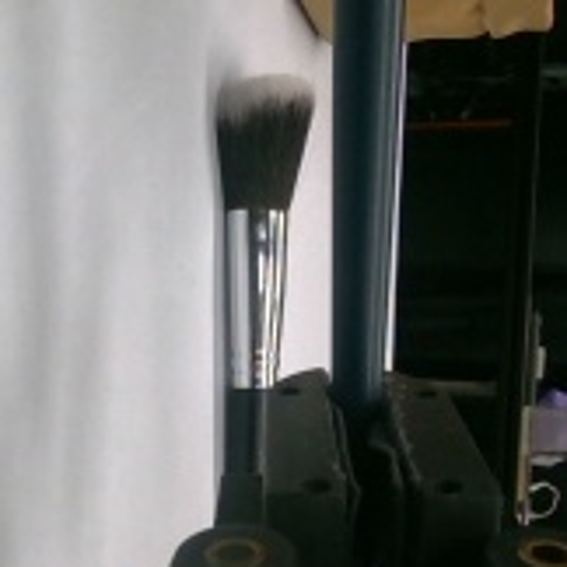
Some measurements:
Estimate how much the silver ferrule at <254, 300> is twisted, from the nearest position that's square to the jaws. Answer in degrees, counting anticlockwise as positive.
-1
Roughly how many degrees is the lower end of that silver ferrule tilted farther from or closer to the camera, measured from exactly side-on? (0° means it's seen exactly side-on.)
4 deg closer.
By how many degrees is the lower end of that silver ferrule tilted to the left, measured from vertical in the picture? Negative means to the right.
2
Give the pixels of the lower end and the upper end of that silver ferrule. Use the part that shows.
<252, 387> and <257, 210>
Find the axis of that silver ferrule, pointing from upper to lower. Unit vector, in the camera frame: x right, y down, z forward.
x=-0.03, y=0.99, z=-0.10
